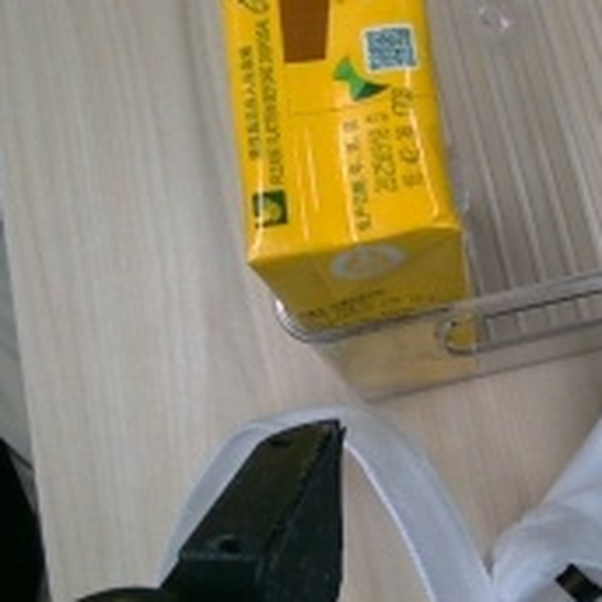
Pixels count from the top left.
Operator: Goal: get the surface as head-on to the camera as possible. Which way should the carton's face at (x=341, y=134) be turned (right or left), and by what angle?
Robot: turn it right by 14°
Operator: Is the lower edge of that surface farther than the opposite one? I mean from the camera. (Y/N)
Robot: N
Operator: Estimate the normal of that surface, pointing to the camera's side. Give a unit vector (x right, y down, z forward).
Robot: (-0.27, -0.30, -0.92)
